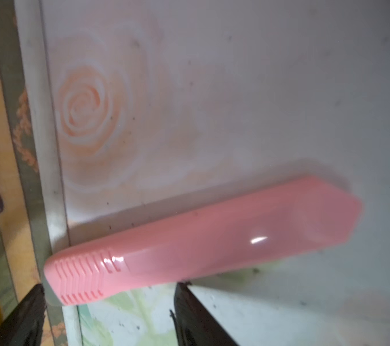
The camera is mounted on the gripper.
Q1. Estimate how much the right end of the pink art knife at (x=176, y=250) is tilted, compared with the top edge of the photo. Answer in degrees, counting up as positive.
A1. 15

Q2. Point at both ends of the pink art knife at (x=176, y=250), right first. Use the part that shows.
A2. (x=360, y=202) and (x=45, y=284)

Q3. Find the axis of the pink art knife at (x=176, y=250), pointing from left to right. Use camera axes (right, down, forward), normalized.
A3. (0.92, -0.38, -0.01)

